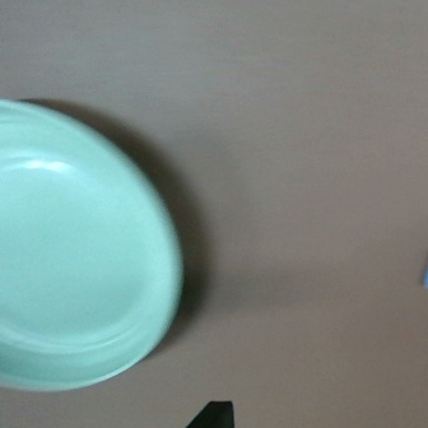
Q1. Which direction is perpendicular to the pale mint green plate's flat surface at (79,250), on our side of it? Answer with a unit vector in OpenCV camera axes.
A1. x=-0.33, y=0.25, z=-0.91

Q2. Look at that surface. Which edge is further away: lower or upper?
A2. lower

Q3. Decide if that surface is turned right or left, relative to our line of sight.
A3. left

